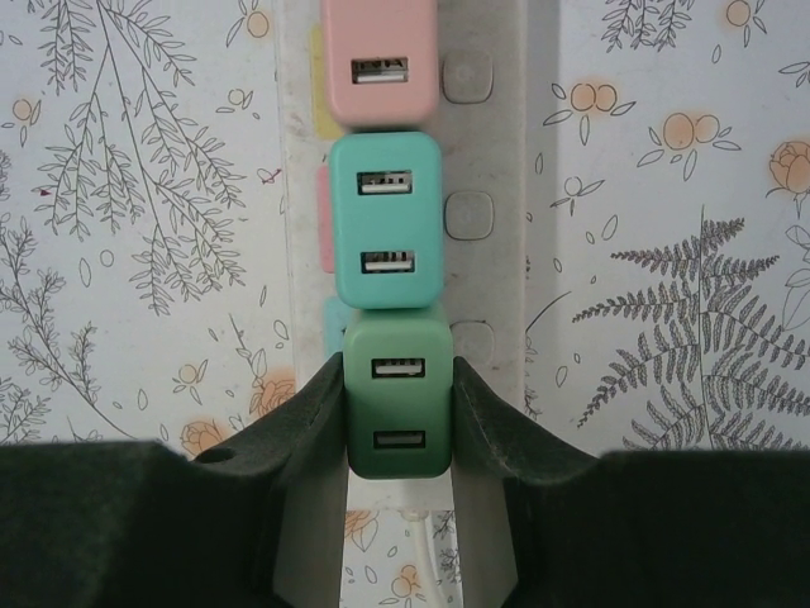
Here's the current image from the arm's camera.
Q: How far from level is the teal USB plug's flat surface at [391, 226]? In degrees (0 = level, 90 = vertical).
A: 1°.
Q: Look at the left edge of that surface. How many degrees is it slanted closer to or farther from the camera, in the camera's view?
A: 4° farther from the camera.
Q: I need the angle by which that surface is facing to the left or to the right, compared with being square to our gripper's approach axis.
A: 3° to the left.
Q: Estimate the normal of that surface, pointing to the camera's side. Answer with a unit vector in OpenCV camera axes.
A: (-0.05, 0.19, -0.98)
